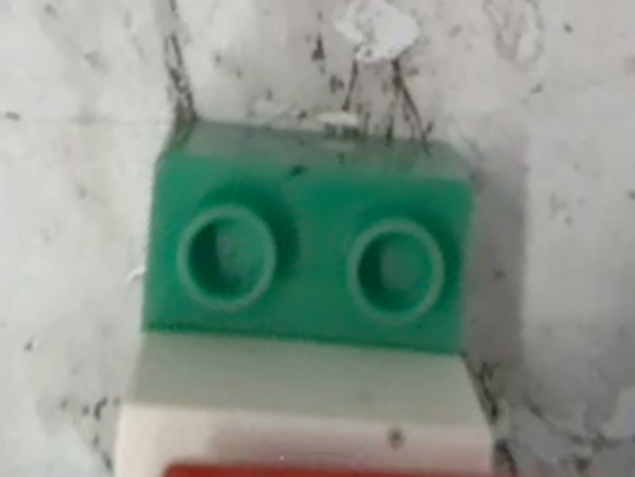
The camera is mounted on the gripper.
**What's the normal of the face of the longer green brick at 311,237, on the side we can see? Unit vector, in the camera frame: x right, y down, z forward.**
x=0.04, y=0.25, z=-0.97

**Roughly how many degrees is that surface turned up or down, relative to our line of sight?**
Down by 15 degrees

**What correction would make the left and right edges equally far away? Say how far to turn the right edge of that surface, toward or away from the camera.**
Turn it toward the camera by 2 degrees

